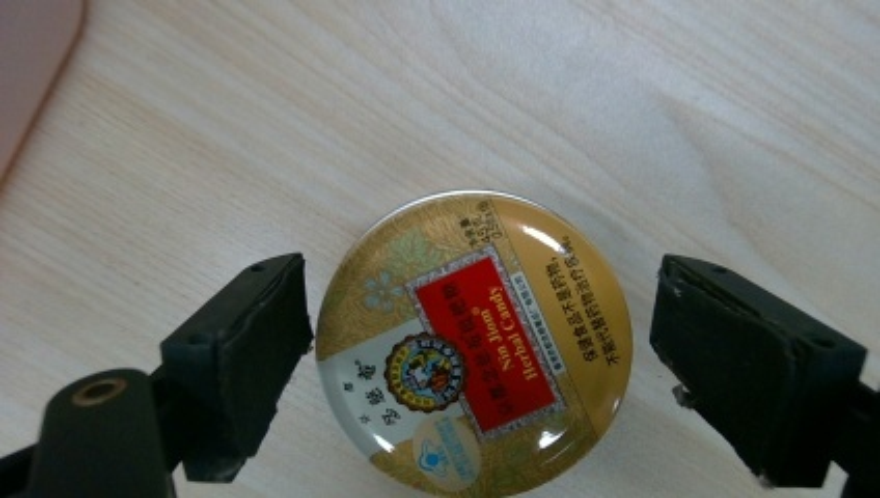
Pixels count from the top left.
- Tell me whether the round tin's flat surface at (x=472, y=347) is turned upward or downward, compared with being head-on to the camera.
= down
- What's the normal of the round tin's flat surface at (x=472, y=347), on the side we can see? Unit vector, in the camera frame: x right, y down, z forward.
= [-0.02, 0.10, -0.99]
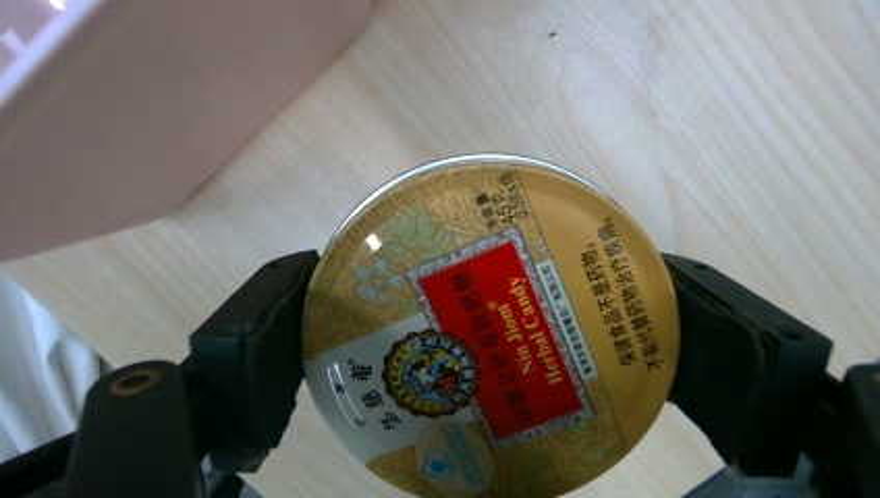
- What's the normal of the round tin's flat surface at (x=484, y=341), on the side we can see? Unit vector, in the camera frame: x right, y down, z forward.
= [-0.03, 0.22, -0.97]
